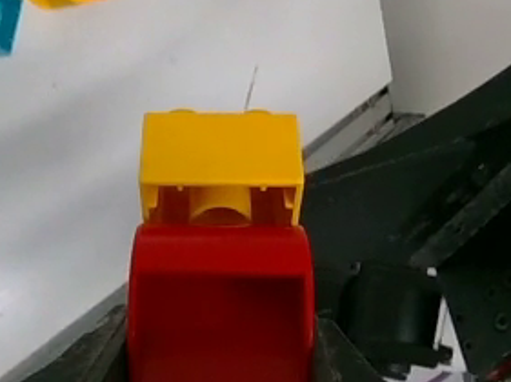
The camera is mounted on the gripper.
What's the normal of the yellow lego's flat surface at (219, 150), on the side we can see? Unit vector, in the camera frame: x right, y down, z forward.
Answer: x=0.03, y=-0.59, z=-0.81
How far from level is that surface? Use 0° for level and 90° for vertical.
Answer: 61°
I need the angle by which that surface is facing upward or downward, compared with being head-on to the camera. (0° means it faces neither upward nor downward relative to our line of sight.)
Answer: Upward by 39°
